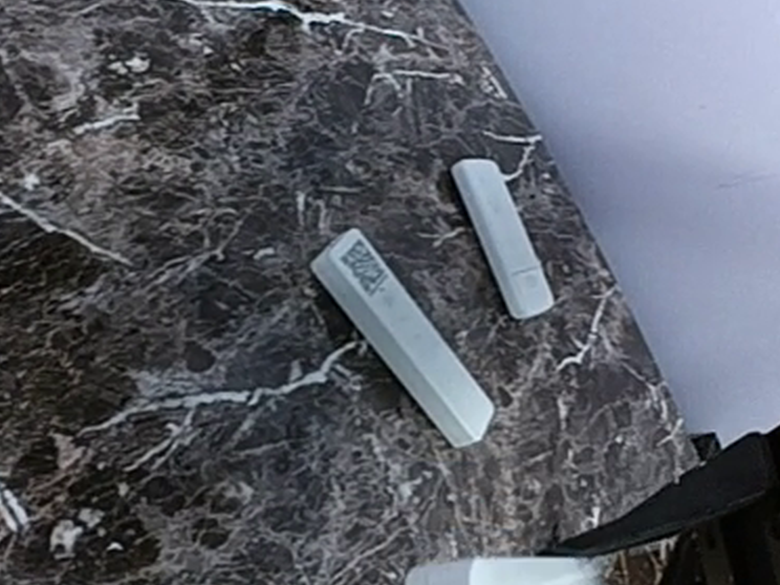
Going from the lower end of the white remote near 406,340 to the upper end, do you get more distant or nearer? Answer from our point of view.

Nearer.

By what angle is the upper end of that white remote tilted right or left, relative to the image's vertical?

Left by 37 degrees.

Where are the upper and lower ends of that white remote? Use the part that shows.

332,242 and 480,438

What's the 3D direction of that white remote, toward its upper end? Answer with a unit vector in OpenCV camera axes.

[-0.59, -0.78, -0.21]

